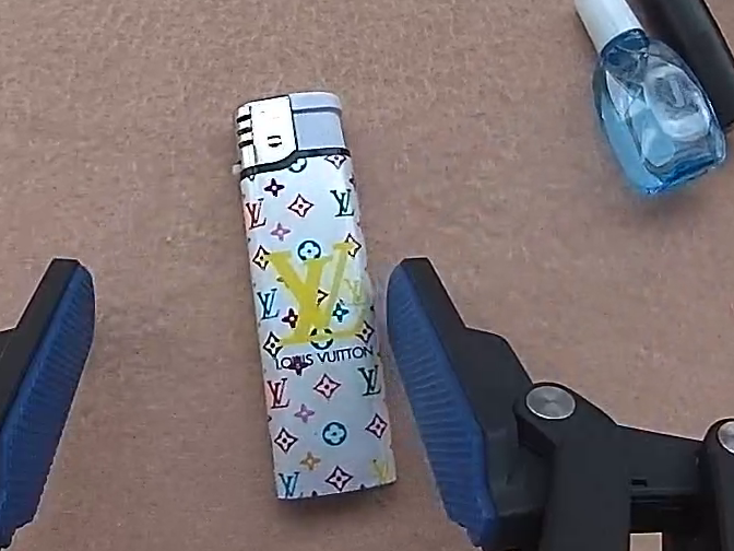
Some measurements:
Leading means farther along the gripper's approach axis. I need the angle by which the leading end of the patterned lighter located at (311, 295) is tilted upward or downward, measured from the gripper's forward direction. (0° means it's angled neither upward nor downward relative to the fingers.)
53° up
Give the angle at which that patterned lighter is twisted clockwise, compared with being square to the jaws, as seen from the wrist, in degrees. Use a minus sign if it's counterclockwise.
-6
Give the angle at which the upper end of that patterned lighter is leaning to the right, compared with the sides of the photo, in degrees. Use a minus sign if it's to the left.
-6
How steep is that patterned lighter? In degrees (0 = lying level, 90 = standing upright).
4°
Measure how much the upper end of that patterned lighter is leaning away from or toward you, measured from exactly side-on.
5° away
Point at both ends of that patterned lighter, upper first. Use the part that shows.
(288, 94) and (332, 494)
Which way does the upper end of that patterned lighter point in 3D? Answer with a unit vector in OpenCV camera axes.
[-0.13, -0.99, 0.10]
